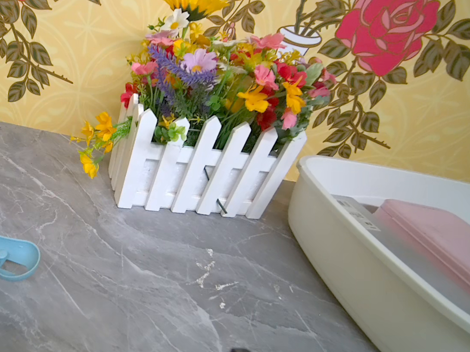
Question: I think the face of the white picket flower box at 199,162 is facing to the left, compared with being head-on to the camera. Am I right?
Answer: no

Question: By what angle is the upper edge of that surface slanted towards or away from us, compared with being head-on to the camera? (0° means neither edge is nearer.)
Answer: 35 degrees towards

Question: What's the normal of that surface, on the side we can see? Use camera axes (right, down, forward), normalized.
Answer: [0.44, 0.56, -0.70]

